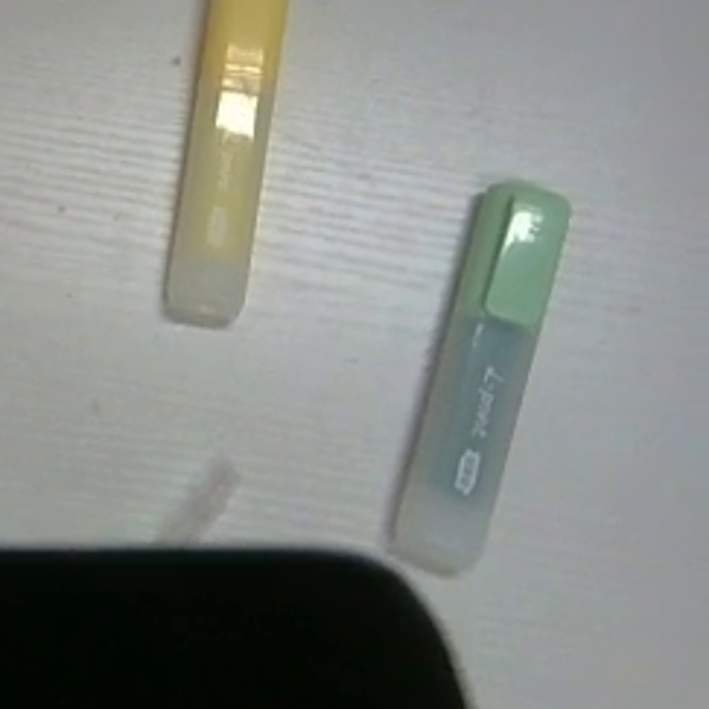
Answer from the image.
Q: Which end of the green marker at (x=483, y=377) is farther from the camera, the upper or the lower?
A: Upper
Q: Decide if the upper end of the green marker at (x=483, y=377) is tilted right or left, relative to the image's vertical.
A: Right
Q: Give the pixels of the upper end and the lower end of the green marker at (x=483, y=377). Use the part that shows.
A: (x=536, y=185) and (x=429, y=568)
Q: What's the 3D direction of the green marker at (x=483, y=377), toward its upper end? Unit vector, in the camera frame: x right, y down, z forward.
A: [0.28, -0.95, 0.16]
